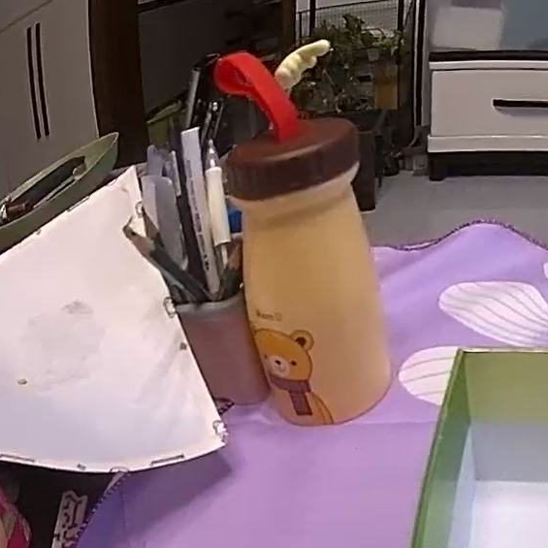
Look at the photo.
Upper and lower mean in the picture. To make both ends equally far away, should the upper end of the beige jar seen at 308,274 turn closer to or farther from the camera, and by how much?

turn it 23 degrees farther from the camera

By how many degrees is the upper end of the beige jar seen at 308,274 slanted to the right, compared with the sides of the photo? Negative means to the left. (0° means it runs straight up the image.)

-9

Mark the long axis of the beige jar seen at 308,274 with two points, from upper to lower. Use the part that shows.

292,123 and 339,423

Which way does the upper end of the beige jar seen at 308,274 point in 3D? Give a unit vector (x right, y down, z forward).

[-0.21, -0.91, -0.36]

